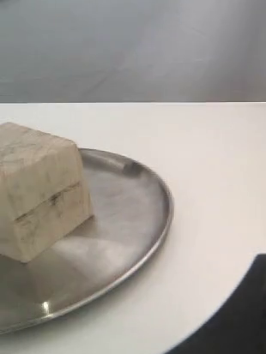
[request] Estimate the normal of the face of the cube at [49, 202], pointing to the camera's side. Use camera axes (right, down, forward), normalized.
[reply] (0.76, 0.25, -0.60)
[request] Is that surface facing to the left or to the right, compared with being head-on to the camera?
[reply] to the right
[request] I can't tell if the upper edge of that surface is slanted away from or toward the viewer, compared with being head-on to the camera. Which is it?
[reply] toward the viewer
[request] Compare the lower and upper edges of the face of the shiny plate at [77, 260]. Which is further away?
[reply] the upper edge
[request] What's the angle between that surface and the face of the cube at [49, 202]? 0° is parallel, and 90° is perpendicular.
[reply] 90 degrees
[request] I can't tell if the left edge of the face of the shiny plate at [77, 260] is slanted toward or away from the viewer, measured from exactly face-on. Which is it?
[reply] away from the viewer
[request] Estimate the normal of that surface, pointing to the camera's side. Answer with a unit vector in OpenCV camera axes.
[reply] (-0.13, -0.85, -0.51)
